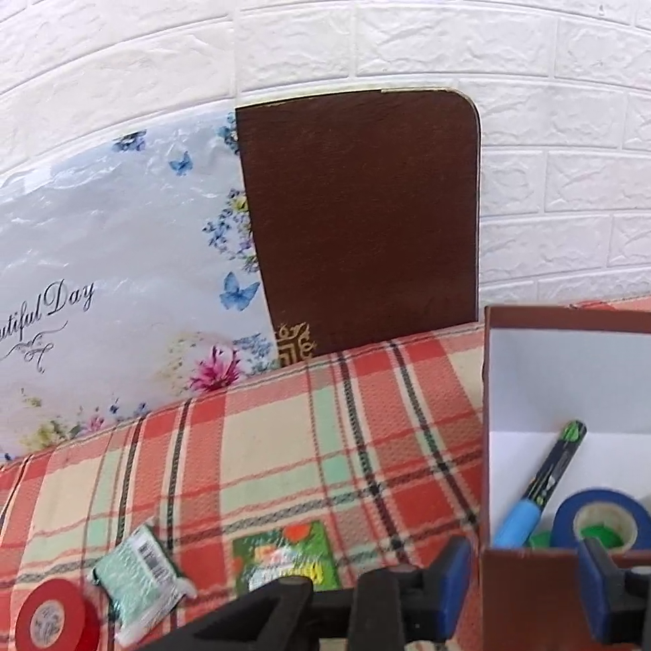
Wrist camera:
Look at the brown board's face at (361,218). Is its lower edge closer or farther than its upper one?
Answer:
Farther
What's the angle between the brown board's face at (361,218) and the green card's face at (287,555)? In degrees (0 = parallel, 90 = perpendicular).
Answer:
86 degrees
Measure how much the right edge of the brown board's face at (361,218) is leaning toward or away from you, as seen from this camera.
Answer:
Away by 11 degrees
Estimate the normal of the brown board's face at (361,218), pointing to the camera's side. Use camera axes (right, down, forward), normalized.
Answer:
(0.14, 0.38, -0.91)
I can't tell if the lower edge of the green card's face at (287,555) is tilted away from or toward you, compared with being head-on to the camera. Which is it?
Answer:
Toward
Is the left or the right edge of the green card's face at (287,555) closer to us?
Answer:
Right
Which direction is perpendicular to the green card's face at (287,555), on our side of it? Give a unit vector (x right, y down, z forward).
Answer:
(-0.14, -0.88, -0.46)
